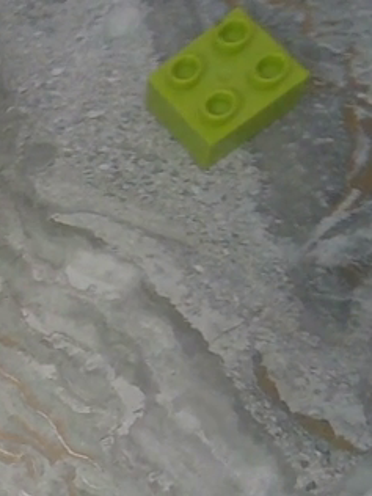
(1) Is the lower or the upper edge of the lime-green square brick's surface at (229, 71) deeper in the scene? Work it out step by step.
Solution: Normal (right, down, forward): x=0.05, y=-0.27, z=-0.96
Result: Upper.
